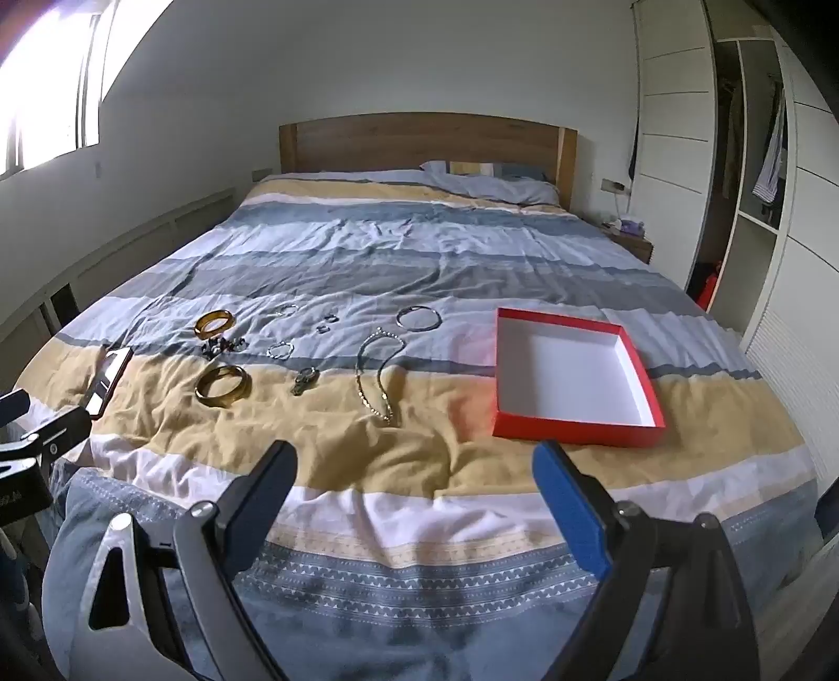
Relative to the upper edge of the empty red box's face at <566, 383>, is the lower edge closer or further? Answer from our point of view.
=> Closer.
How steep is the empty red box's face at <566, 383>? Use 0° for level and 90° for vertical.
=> 3°.
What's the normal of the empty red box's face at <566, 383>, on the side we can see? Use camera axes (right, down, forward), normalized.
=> (0.00, -0.79, -0.61)
